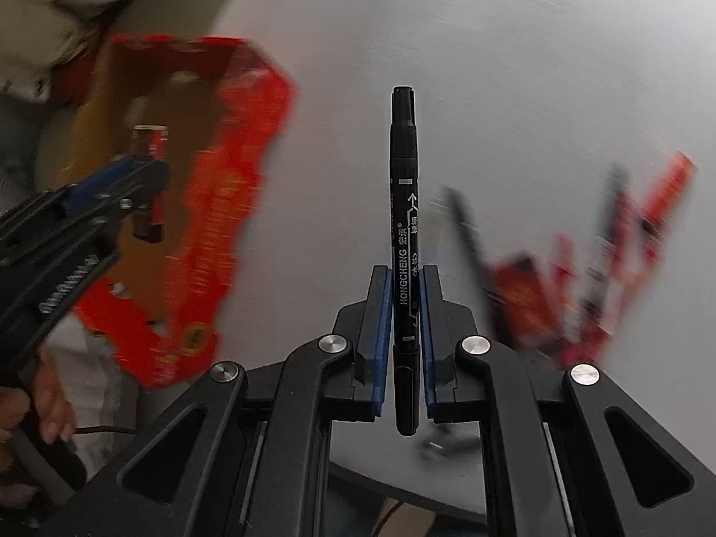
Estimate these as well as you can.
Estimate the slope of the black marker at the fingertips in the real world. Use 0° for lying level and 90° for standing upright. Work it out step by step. Ends: lower (410, 435); upper (402, 86)
Axis, upper to lower (right, down, forward): x=0.03, y=0.98, z=0.18
Up: x=-0.30, y=0.04, z=-0.95
Result: 8 degrees
